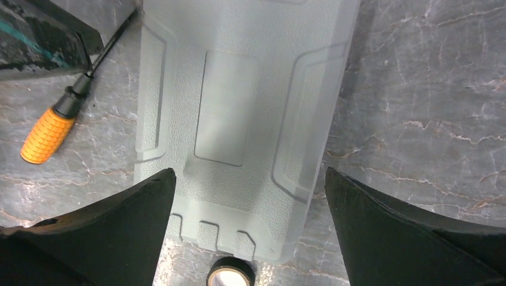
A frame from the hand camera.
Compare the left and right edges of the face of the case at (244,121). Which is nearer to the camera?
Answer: Right.
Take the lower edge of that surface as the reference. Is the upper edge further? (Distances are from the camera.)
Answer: Nope.
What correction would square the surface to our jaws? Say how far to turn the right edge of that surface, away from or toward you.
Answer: Turn it 10 degrees away from me.
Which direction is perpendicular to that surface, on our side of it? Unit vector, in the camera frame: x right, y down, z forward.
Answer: x=-0.17, y=0.23, z=-0.96
